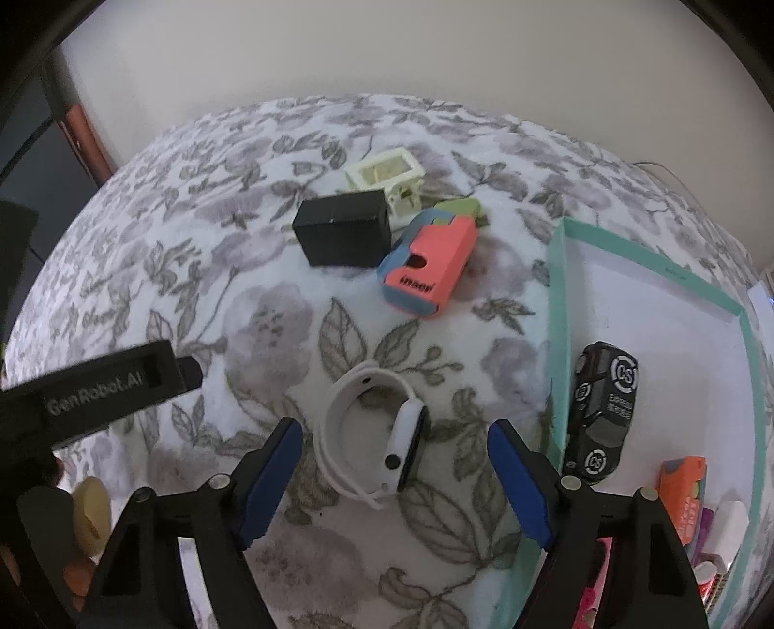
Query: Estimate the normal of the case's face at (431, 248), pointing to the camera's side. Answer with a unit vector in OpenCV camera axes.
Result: [-0.10, -0.55, -0.83]
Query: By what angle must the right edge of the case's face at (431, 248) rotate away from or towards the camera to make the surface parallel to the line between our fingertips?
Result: Turn it away from the camera by 5°.
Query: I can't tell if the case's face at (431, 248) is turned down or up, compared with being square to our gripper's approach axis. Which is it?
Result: Up.
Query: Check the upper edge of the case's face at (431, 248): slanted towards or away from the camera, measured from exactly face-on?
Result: Away.
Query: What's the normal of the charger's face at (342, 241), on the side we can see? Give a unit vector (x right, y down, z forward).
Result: [-0.14, 0.83, -0.54]
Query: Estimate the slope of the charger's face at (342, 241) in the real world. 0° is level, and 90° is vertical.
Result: 87°.
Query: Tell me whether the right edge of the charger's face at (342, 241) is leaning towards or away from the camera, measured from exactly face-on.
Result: Towards.
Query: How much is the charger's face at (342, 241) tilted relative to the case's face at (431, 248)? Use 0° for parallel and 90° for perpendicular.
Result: 90°.
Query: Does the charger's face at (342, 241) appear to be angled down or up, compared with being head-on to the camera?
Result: Down.
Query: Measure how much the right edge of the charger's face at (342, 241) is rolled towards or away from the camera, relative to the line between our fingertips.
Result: Towards by 7°.
